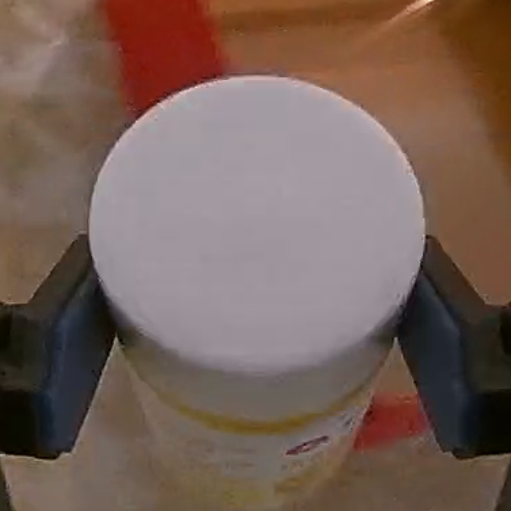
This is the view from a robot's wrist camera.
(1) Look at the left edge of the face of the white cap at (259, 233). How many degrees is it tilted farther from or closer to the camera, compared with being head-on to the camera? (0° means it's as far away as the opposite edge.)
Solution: 0°
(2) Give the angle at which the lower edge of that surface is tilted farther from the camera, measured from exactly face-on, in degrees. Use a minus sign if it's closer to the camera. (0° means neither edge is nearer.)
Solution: -24
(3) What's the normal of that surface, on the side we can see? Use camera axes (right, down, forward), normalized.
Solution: (0.00, -0.39, -0.92)
